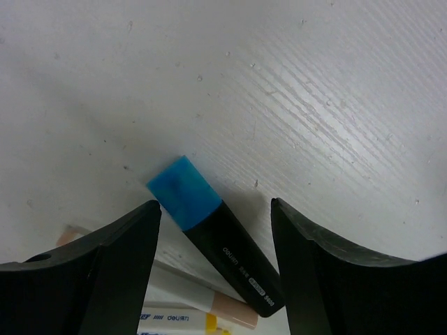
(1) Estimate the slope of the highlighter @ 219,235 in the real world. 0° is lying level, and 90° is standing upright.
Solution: 2 deg
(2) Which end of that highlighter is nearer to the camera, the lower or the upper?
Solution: the upper end
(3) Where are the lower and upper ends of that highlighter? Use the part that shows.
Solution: 281,307 and 164,169
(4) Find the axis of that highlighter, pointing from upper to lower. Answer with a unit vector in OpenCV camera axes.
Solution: [0.62, 0.77, 0.13]
